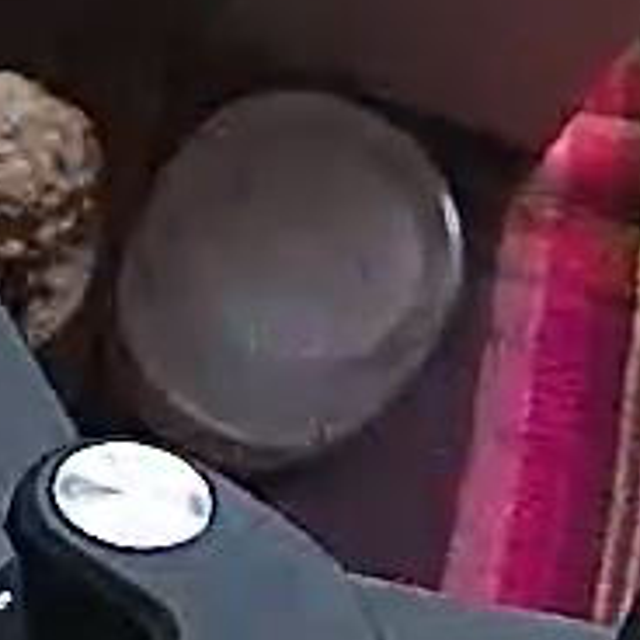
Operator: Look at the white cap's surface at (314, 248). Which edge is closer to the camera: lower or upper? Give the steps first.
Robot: Normal (right, down, forward): x=0.34, y=-0.40, z=-0.85
Result: lower
